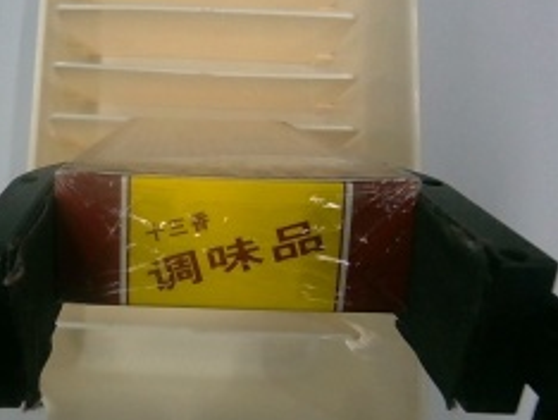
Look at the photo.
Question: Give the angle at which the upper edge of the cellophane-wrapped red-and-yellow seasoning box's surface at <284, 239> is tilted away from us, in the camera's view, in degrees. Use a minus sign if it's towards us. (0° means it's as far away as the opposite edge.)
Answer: -18

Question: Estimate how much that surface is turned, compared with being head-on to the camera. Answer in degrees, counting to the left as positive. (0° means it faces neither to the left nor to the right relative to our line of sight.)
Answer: -14

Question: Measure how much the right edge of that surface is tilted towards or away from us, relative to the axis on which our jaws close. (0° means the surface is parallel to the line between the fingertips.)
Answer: 1 deg away from us

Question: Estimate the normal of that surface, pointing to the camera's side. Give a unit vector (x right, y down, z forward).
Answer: [0.22, 0.25, -0.94]

